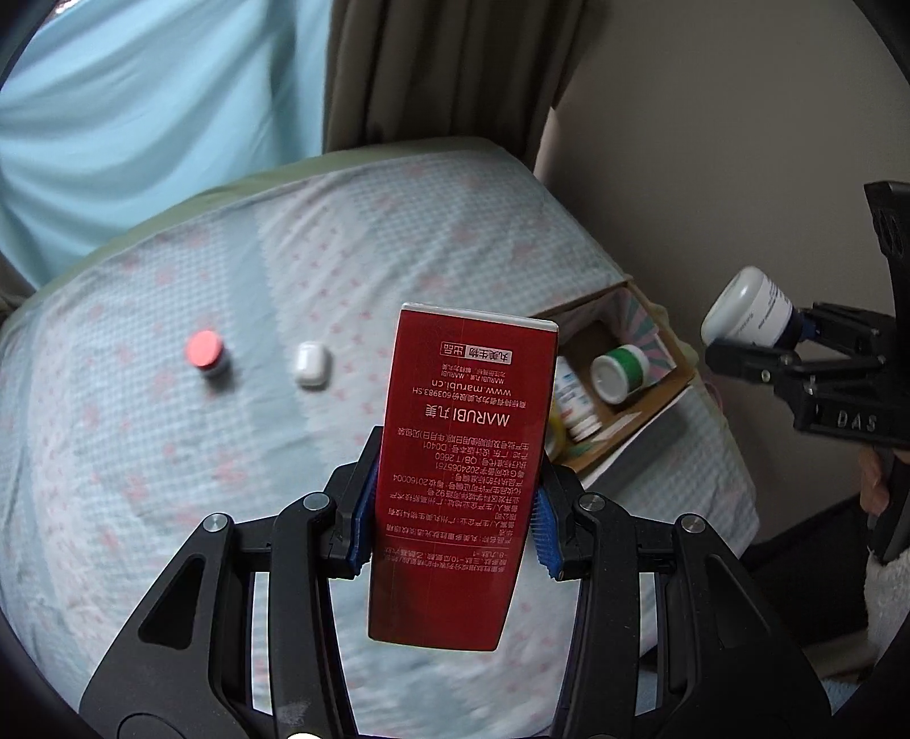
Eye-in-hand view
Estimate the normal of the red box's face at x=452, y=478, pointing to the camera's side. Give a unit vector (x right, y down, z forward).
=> [0.04, -0.03, -1.00]
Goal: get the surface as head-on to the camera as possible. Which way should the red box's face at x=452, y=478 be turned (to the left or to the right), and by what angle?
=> turn it left by 2°
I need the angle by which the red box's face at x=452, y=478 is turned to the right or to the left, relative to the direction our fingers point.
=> right by 2°
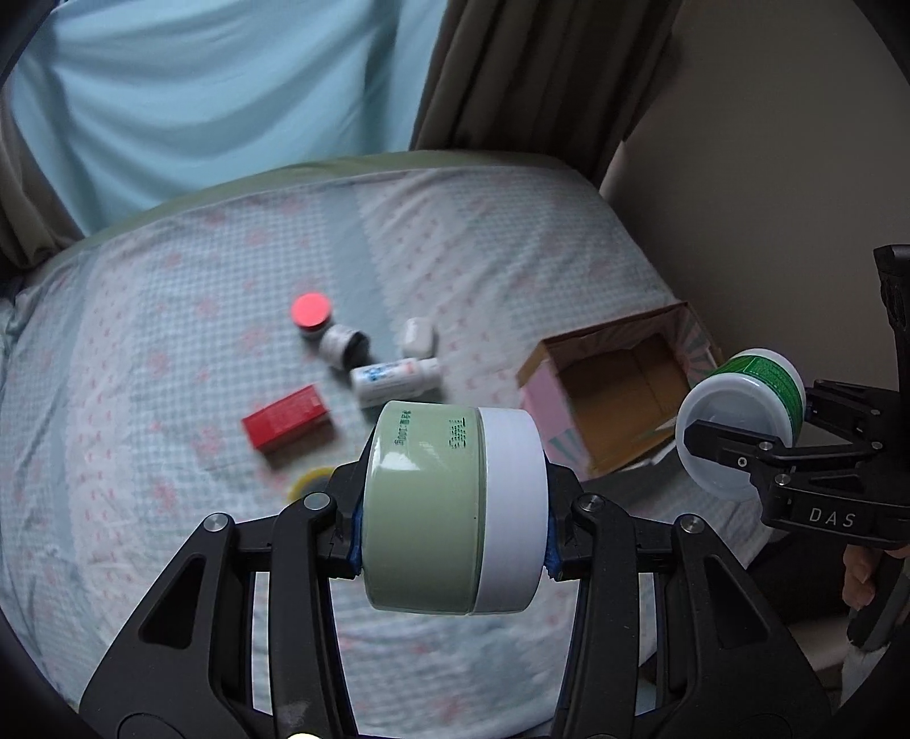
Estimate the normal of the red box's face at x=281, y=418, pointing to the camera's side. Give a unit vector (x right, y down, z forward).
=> [0.22, -0.40, -0.89]
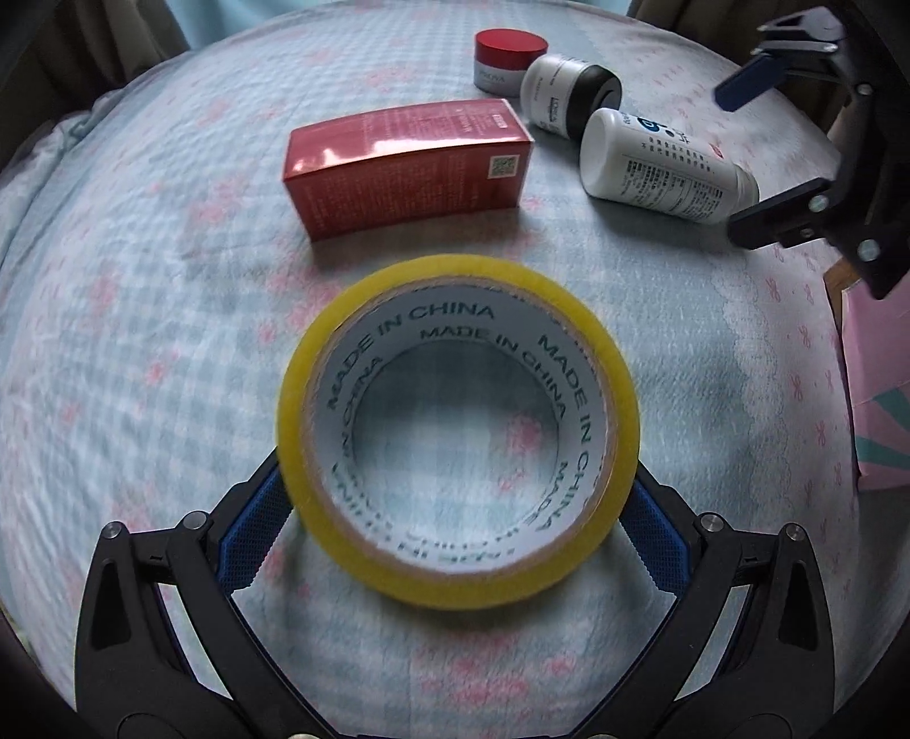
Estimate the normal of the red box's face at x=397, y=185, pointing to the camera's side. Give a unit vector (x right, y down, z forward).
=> [0.21, 0.90, -0.38]
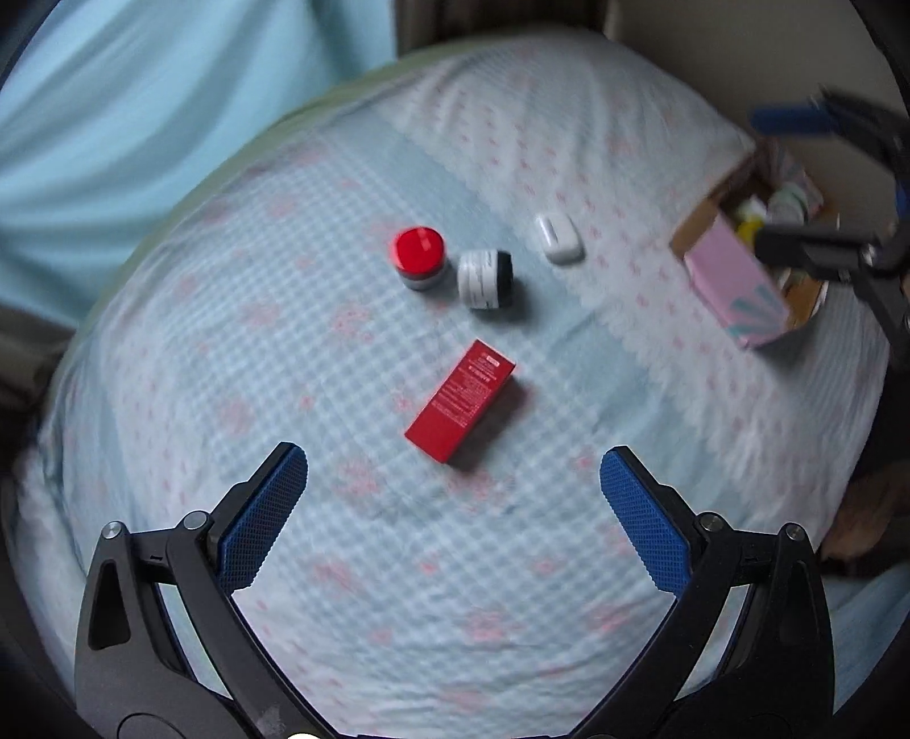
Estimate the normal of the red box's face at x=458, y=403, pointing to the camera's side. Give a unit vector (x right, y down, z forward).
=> [-0.03, -0.22, -0.97]
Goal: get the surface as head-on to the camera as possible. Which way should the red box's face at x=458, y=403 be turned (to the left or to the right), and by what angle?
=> turn it right by 1°
